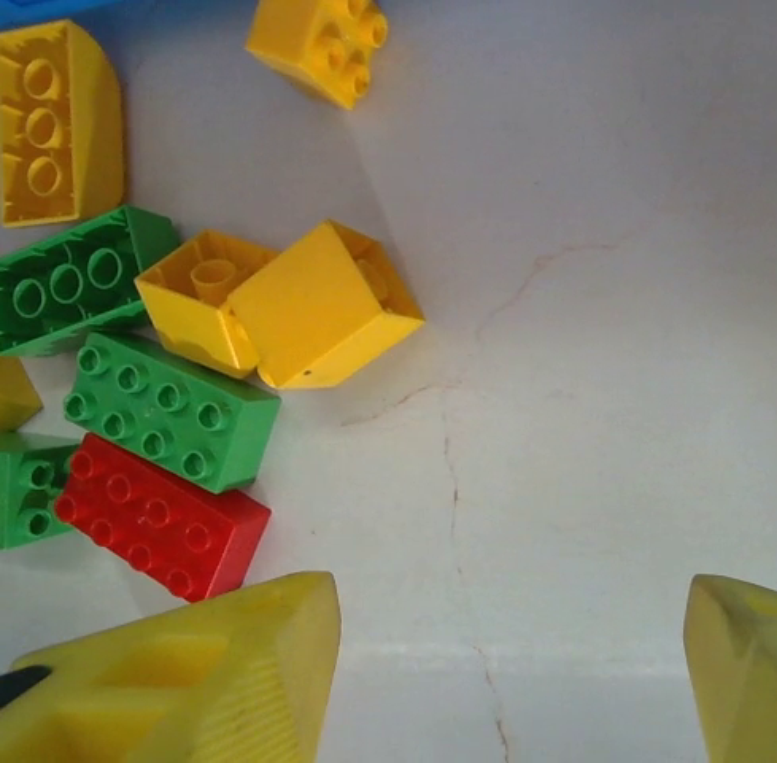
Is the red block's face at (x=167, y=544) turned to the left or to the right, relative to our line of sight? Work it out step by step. Normal (right, down, forward): [-0.38, 0.00, -0.93]
Result: left
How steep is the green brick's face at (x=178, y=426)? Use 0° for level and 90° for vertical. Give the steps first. Normal (right, down, forward): [-0.39, 0.01, -0.92]
Up: [-0.41, 0.01, -0.91]
Result: 1°
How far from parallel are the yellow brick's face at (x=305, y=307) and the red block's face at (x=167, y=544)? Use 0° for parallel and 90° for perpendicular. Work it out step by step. Normal (right, down, forward): [-0.40, 0.01, -0.92]
Other normal: [-0.38, 0.00, -0.93]
Result: 2°
